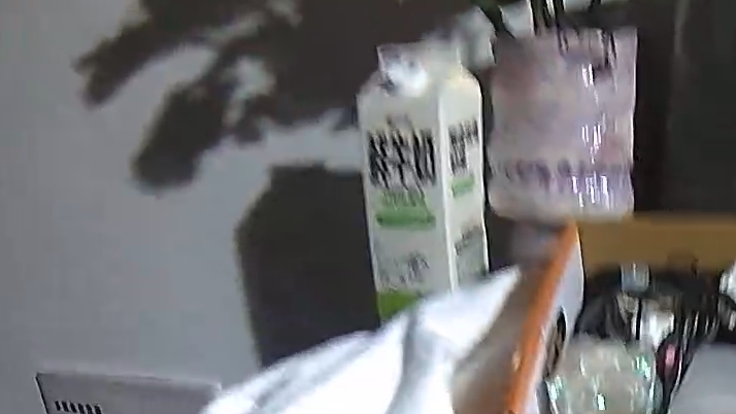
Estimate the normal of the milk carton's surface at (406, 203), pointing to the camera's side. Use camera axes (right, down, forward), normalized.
[-0.49, 0.23, -0.84]
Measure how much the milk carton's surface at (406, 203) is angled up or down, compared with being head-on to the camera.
down by 15°
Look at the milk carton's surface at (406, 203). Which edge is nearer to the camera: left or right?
the right edge
